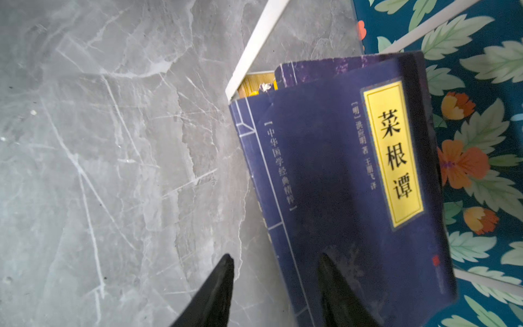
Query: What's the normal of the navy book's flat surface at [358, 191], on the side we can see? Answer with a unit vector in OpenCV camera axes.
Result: (0.27, 0.03, -0.96)
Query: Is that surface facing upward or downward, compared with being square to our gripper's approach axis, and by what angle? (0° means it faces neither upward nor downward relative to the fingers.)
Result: up by 27 deg
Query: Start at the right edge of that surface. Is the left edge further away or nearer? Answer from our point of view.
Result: nearer
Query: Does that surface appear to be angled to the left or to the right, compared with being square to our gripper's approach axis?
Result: right
